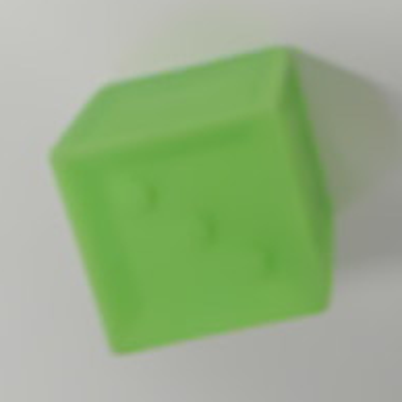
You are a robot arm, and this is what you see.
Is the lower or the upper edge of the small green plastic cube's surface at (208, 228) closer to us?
the upper edge
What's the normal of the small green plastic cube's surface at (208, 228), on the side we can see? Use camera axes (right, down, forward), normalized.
(-0.11, 0.41, -0.91)
